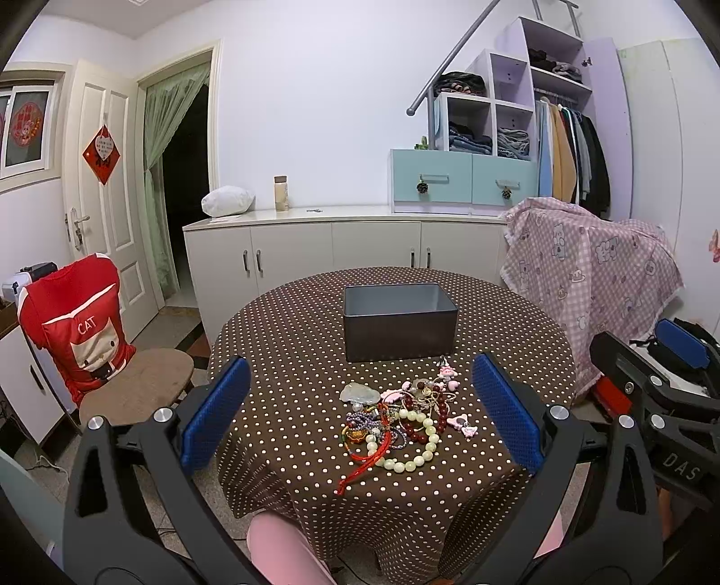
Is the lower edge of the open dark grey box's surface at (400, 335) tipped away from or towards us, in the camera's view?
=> away from us
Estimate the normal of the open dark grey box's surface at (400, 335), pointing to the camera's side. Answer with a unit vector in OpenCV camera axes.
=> x=0.05, y=0.39, z=-0.92
